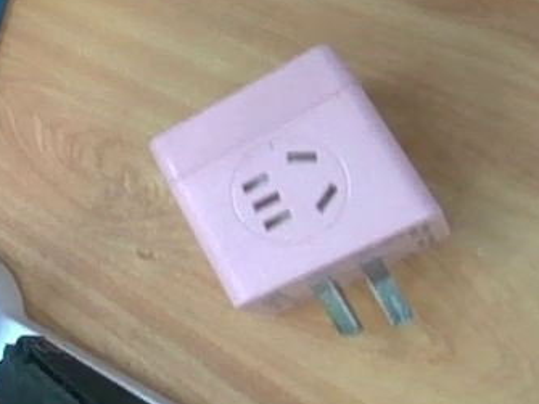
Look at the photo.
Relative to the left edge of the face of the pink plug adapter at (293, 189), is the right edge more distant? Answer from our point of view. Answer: No
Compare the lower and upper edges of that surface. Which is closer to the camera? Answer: Lower
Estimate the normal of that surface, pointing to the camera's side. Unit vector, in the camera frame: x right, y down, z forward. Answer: [-0.17, -0.15, -0.97]
